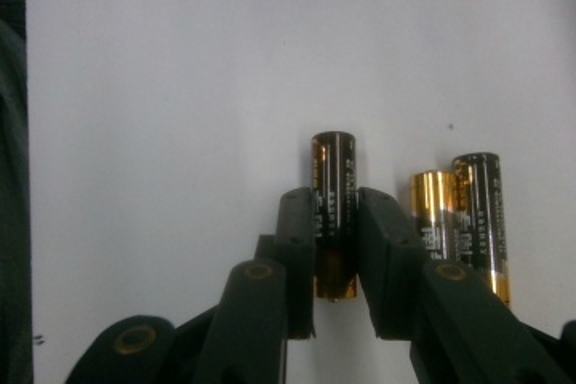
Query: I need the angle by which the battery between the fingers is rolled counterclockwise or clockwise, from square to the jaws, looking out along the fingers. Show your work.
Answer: Ends: upper 332,131; lower 337,300
Axis, lower to upper (right, down, forward): x=-0.01, y=-0.98, z=0.19
Fingers: x=0.03, y=-0.31, z=0.95
Result: Counterclockwise by 1 deg
